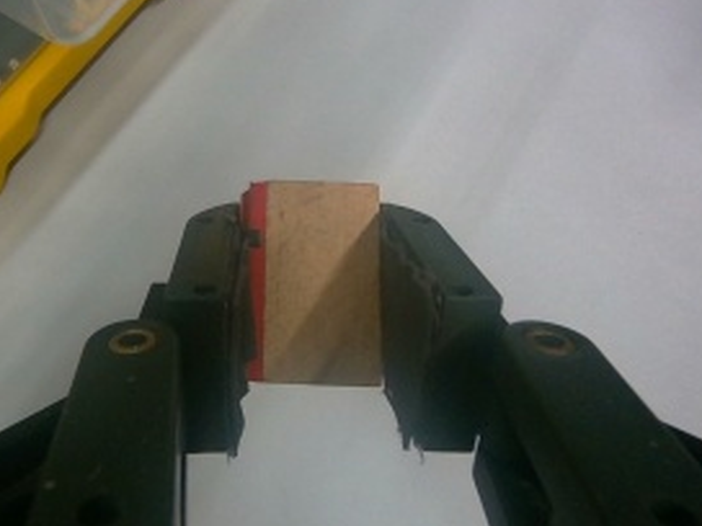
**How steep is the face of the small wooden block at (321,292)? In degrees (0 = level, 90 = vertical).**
20 deg.

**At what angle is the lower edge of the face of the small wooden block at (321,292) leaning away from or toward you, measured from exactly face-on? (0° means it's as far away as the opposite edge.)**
5 deg away from me.

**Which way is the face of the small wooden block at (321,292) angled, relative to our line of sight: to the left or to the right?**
To the right.

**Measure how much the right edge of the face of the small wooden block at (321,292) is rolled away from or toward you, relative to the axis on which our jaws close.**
3 deg away from me.

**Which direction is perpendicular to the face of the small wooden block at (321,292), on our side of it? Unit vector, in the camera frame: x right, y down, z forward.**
x=0.22, y=0.04, z=-0.97

